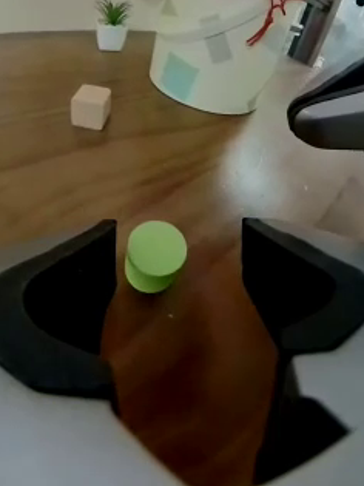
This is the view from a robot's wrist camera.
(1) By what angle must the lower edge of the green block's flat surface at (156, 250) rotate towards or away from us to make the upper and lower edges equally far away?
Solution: turn it 18 degrees away from us
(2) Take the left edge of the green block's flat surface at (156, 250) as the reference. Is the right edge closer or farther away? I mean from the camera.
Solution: farther away
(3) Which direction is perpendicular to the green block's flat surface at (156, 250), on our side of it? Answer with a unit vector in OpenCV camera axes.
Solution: (0.22, -0.33, -0.92)
